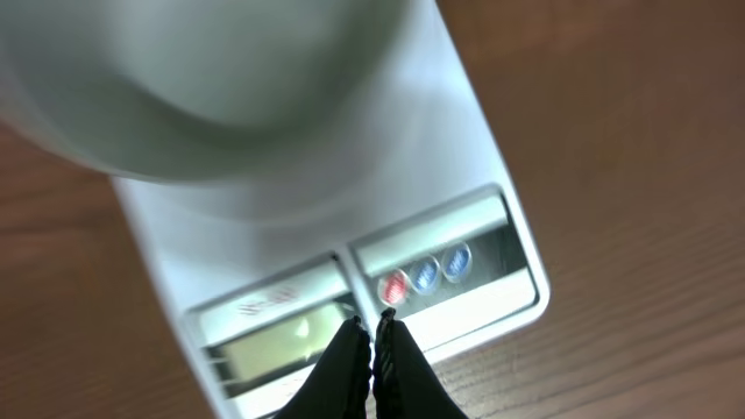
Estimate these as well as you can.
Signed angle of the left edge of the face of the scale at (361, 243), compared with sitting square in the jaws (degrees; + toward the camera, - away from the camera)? 4
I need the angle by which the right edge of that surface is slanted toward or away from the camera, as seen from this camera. 1 degree away
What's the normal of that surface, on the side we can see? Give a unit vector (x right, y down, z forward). [0.05, 0.07, -1.00]
